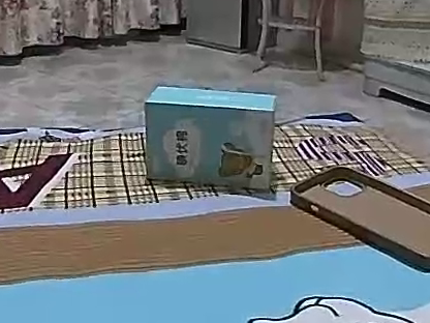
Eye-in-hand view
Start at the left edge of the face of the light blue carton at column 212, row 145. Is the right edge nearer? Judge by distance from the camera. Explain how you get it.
Normal (right, down, forward): [-0.15, 0.33, -0.93]
Result: yes

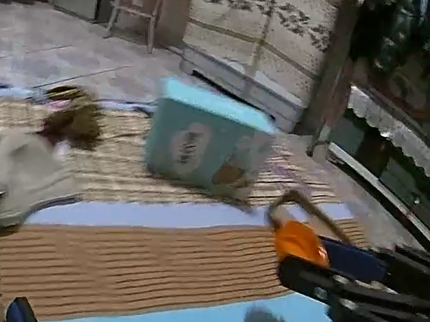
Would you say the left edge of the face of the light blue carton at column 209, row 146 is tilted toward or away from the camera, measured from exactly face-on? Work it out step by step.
Normal (right, down, forward): [0.16, 0.44, -0.88]
Result: toward

